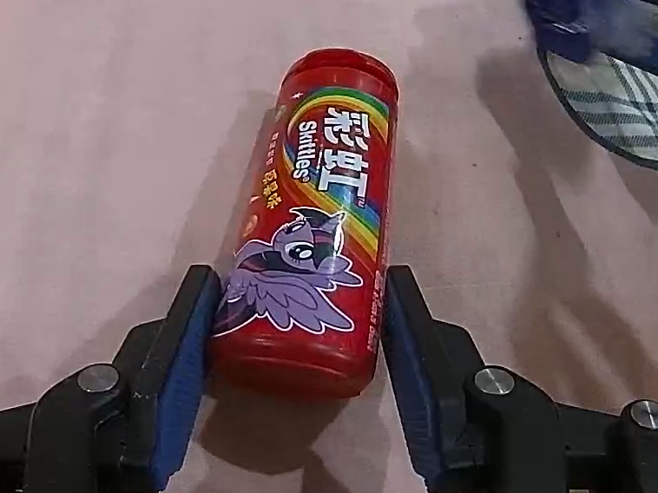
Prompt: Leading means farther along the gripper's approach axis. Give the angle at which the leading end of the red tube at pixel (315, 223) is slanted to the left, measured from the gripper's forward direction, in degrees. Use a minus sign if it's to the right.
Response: -9

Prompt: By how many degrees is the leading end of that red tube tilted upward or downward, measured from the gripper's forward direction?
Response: up by 35 degrees

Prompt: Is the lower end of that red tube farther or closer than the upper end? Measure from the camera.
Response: closer

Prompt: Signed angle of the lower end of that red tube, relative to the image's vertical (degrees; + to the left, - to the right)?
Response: 7

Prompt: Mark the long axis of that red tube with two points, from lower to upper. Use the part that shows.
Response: (291, 397) and (336, 48)

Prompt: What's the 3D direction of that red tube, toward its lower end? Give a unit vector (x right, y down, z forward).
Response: [-0.09, 0.87, -0.49]

